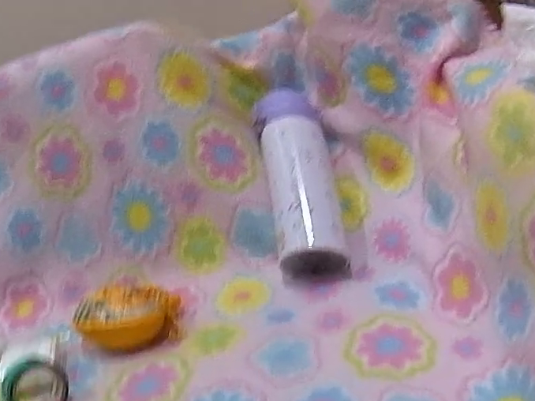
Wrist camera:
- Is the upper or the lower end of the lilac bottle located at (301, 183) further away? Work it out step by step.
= Ends: lower (319, 278); upper (278, 89)
Axis, upper to lower (right, down, forward): [0.11, 0.83, -0.55]
Result: the upper end
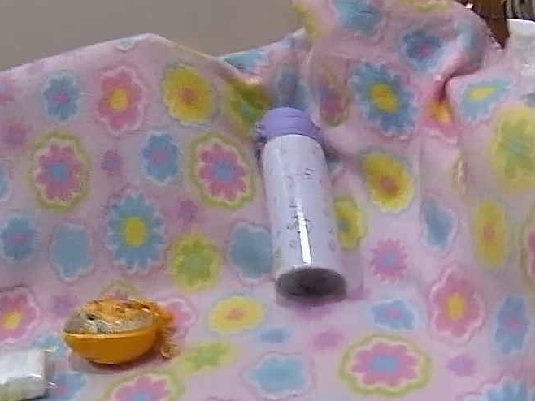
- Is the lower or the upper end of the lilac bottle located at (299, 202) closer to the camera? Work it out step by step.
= Ends: upper (286, 107); lower (308, 298)
Axis, lower to upper (right, down, forward): [-0.05, -0.81, 0.58]
Result: the lower end
